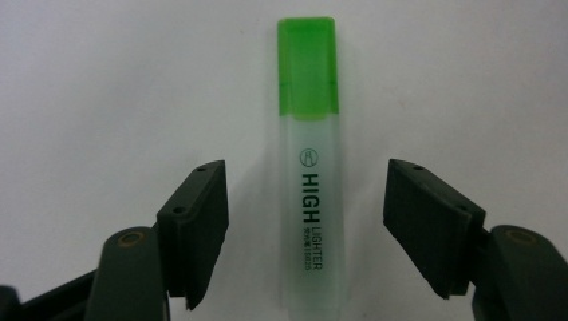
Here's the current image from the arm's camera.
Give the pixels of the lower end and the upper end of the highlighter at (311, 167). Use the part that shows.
(314, 320) and (308, 17)
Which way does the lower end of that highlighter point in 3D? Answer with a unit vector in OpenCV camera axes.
[0.02, 1.00, -0.01]
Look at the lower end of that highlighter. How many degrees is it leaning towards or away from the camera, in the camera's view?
away from the camera by 1 degree
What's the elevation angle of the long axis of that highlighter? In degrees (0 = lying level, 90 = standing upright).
2 degrees
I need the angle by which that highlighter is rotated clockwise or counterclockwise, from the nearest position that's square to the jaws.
counterclockwise by 1 degree
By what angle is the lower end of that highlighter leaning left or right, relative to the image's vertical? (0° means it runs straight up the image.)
right by 1 degree
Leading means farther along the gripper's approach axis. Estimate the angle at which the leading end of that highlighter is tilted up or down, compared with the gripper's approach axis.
up by 72 degrees
